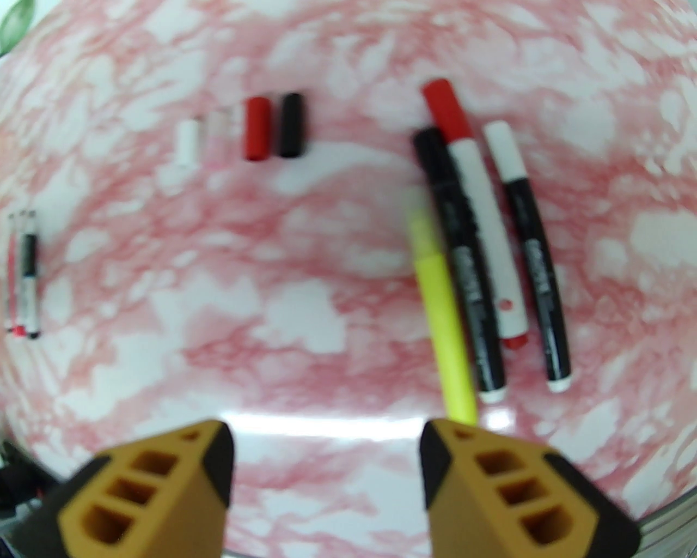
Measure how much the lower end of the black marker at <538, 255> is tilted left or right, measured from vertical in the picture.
14° right
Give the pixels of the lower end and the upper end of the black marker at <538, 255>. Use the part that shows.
<561, 392> and <492, 122>
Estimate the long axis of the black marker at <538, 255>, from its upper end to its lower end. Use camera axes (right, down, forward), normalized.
[0.25, 0.97, -0.04]
